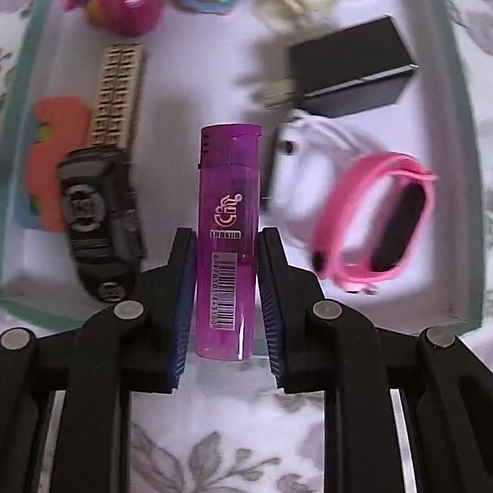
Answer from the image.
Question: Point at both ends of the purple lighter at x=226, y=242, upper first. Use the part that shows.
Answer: x=230, y=123 and x=222, y=359

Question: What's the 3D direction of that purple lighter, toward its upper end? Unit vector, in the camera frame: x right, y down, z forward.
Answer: [0.03, -0.99, -0.13]

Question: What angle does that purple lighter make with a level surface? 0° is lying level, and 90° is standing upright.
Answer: 8°

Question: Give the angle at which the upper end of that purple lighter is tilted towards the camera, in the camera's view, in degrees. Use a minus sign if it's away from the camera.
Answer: 7

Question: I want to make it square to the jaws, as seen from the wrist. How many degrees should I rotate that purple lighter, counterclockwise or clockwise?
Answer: turn it counterclockwise by 2°

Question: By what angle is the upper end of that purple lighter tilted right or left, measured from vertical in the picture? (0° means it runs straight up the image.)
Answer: right by 2°

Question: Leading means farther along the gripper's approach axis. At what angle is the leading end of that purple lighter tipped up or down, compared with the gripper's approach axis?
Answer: up by 66°

